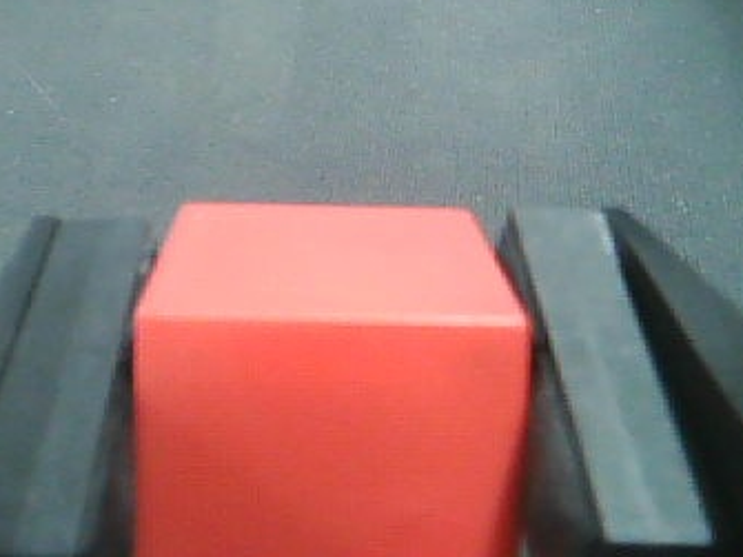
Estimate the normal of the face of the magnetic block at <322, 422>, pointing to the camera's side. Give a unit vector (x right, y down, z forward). x=0.06, y=0.43, z=-0.90
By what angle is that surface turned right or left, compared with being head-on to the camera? Right by 1 degree
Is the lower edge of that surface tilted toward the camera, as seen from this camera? No
